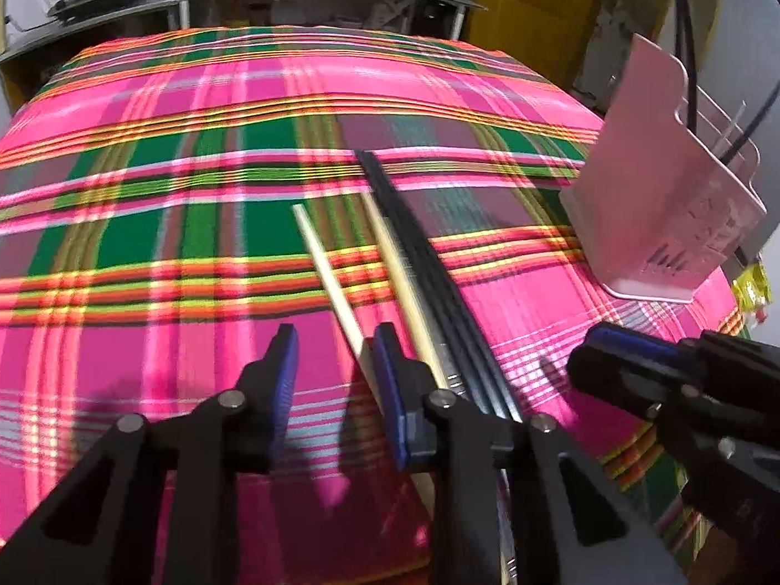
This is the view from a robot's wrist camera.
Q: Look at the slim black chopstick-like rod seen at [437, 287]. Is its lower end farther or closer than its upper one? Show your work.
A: Ends: lower [505, 428]; upper [359, 149]
Axis, upper to lower (right, down, forward): (0.37, 0.82, -0.43)
Result: closer
